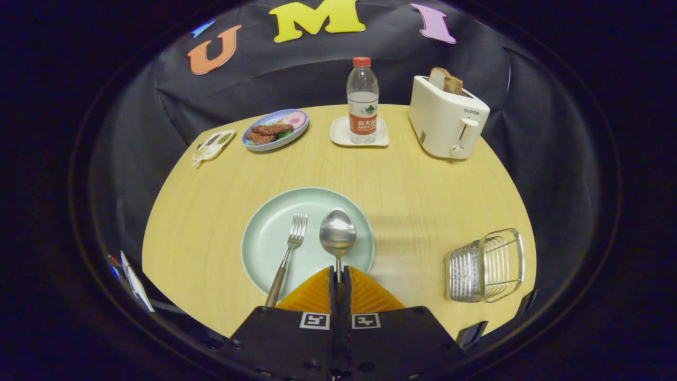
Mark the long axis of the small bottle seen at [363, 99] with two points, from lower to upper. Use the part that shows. [361, 143] and [362, 57]
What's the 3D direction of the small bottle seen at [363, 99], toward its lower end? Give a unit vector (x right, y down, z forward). x=0.07, y=0.60, z=0.80
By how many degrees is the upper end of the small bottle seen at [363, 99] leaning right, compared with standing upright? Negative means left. 1
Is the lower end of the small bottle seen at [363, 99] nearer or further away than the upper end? further away
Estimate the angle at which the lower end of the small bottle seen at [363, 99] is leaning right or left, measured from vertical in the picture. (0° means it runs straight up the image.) 1 deg left
